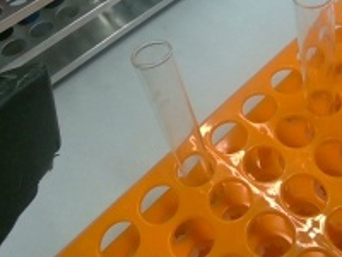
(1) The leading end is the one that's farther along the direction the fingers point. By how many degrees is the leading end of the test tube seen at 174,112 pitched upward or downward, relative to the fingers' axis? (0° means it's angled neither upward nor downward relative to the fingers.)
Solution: down by 65 degrees
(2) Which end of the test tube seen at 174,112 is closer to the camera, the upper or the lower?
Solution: upper
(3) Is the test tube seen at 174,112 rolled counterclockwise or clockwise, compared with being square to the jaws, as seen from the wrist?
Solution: CCW
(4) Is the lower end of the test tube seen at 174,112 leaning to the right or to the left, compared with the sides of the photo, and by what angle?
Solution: right by 21 degrees
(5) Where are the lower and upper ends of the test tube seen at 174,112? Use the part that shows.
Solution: 201,183 and 147,42
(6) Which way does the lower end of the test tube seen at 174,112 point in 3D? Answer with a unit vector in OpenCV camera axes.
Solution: [0.27, 0.63, 0.73]
